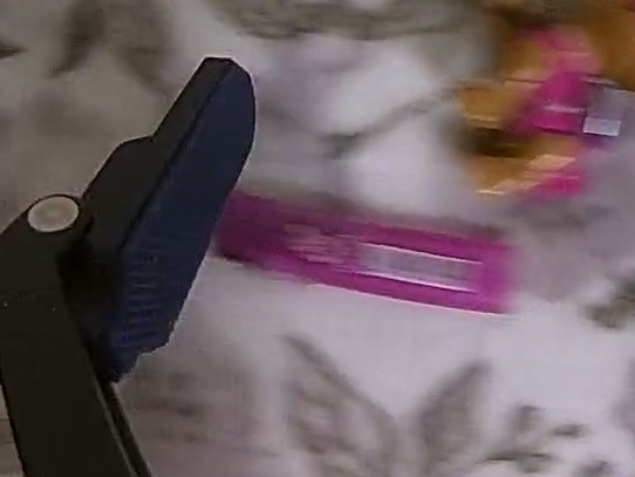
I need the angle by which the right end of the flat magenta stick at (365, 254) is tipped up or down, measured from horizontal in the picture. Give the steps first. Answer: Ends: right (515, 276); left (217, 221)
Result: down by 11 degrees
